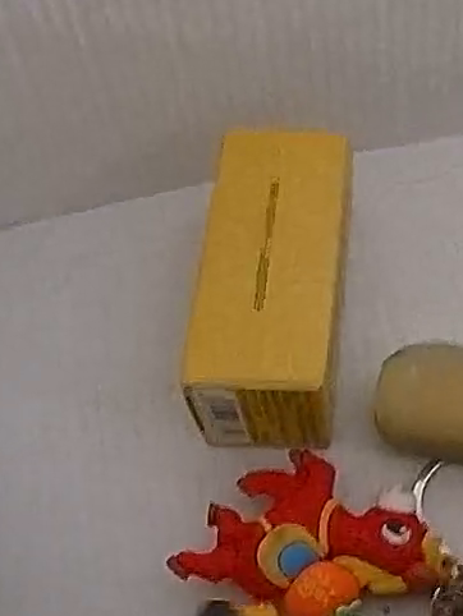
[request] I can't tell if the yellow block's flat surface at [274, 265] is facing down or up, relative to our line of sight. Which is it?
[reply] up
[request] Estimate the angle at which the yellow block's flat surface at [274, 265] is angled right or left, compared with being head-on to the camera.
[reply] left by 6°
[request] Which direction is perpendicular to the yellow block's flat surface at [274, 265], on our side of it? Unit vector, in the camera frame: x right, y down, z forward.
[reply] x=-0.13, y=-0.52, z=-0.85
